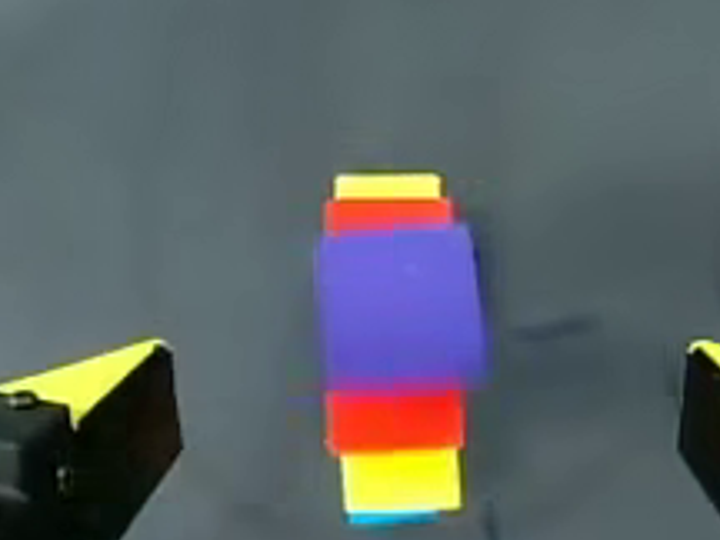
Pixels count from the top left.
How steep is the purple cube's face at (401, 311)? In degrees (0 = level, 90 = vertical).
2°
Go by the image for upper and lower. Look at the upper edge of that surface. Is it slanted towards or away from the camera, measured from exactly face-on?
away from the camera
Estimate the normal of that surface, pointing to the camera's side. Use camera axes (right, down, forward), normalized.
x=-0.05, y=-0.23, z=-0.97
